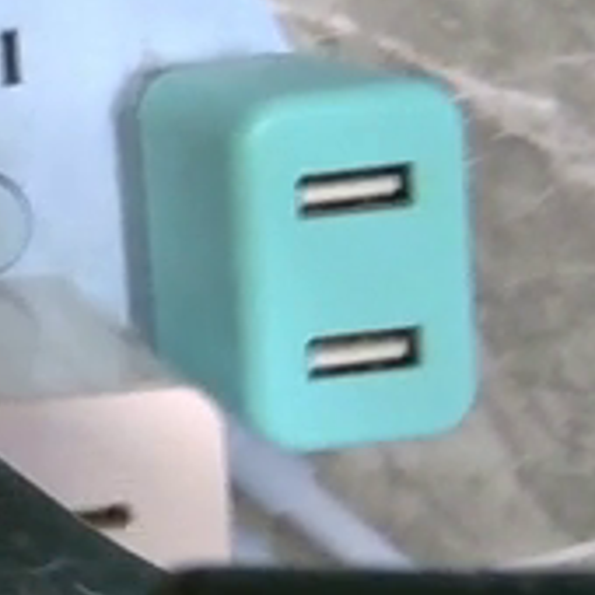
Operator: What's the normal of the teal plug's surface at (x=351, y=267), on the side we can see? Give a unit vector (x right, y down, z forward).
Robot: [0.36, 0.22, -0.91]
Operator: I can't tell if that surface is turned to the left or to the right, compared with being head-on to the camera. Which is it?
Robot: To the right.
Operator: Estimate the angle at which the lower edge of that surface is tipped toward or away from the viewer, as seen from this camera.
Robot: Away from the viewer by 13°.
